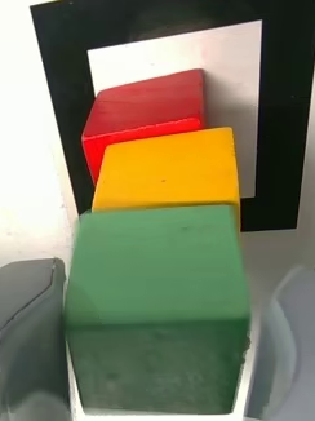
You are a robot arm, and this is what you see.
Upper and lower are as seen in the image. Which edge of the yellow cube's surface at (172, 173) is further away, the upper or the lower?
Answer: upper
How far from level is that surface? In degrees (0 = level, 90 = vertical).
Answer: 88°
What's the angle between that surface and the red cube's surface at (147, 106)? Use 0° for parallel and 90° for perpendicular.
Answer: 2°
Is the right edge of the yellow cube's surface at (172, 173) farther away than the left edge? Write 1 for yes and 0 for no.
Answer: 0
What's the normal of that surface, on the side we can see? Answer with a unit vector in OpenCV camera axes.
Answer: x=-0.14, y=-0.81, z=-0.56
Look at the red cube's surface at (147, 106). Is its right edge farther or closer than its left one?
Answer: closer
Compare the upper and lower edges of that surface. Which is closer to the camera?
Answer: lower
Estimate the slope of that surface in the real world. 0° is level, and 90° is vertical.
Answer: 90°
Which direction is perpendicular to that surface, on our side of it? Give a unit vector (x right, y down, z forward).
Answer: x=-0.17, y=-0.82, z=-0.54
